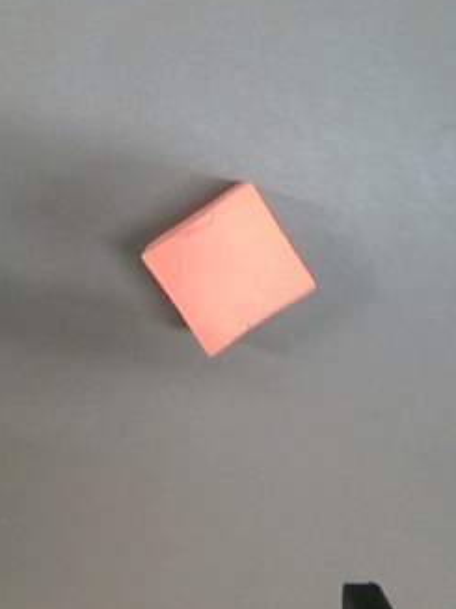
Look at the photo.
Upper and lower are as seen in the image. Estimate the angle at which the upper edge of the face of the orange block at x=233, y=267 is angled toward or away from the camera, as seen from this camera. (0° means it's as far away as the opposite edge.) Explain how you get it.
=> Normal (right, down, forward): (0.04, 0.14, -0.99)
Result: 5 deg toward
